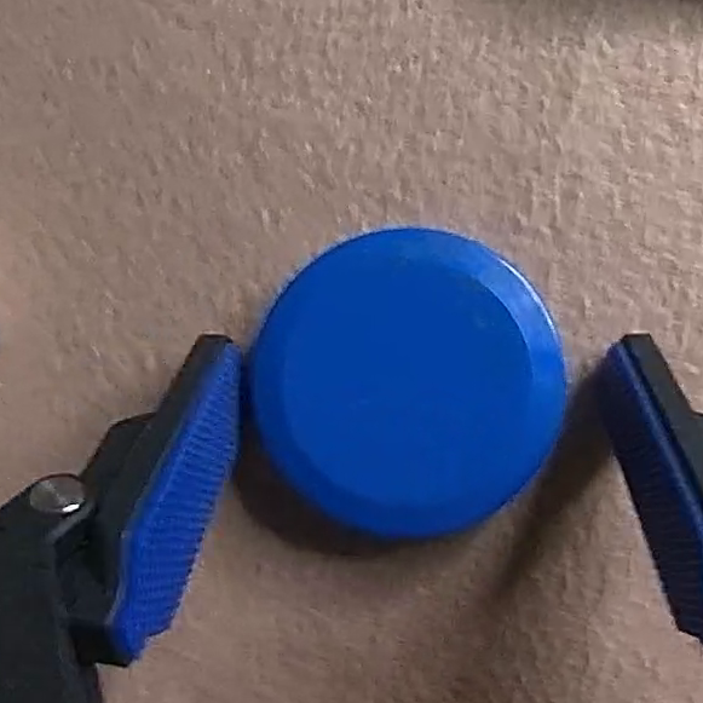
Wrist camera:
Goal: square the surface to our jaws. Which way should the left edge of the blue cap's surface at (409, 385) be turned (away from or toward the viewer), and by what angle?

Turn it 4° toward the viewer.

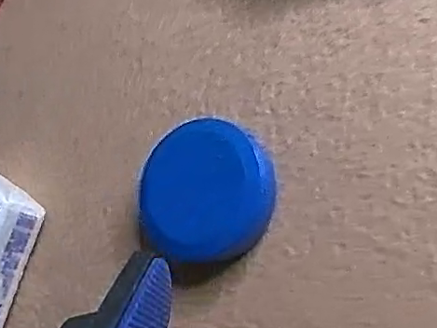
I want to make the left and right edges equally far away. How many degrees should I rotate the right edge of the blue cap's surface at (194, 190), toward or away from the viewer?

Turn it 32° away from the viewer.

